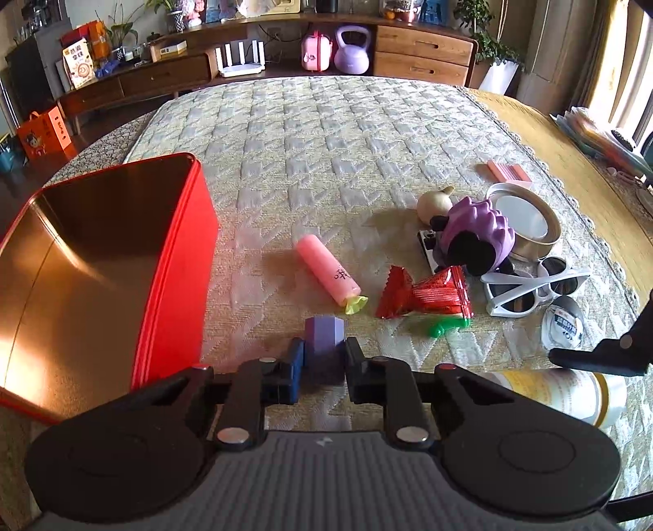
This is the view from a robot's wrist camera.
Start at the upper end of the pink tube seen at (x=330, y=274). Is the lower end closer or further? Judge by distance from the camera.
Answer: Closer
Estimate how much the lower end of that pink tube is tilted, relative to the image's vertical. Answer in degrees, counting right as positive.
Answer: 39
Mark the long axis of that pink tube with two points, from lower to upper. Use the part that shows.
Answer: (x=359, y=310) and (x=300, y=238)
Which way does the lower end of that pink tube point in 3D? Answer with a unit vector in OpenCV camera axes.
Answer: x=0.56, y=0.67, z=-0.48
